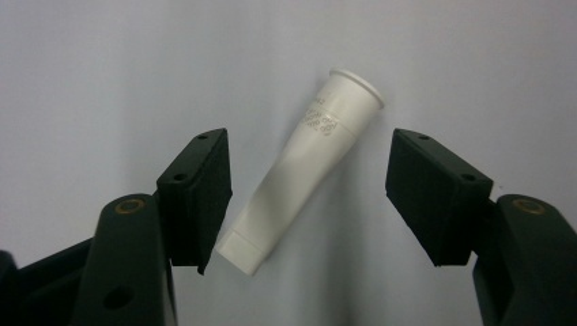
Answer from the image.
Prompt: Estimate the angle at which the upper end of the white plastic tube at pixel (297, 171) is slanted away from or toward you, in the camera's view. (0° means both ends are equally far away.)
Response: 7° toward me

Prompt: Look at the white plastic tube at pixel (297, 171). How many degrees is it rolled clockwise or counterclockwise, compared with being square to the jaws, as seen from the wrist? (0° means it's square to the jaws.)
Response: 35° clockwise

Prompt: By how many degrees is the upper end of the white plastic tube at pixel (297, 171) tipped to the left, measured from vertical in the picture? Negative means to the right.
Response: -35

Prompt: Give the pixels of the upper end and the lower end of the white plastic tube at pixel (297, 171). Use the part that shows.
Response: (361, 79) and (233, 264)

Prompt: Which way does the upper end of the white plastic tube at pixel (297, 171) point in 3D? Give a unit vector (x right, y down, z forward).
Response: x=0.56, y=-0.82, z=-0.10

